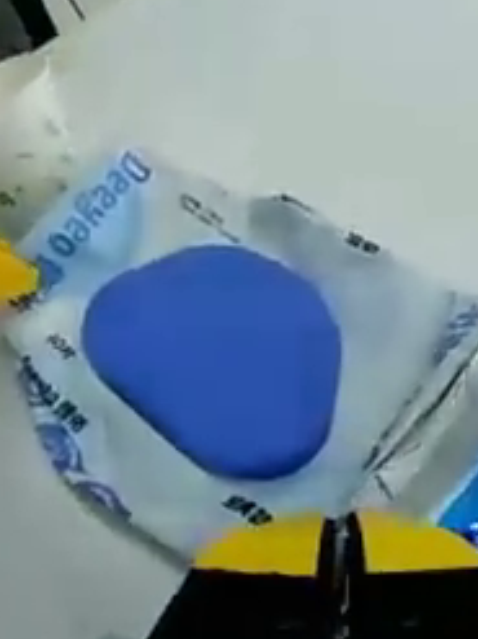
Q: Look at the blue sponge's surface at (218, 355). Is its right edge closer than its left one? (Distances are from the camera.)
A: Yes
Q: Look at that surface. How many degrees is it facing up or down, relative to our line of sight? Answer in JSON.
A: {"direction": "up", "degrees": 28}
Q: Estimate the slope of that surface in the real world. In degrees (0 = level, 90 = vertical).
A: 4 deg
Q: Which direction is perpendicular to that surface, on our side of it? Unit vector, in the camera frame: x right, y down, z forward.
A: (-0.29, -0.50, -0.81)
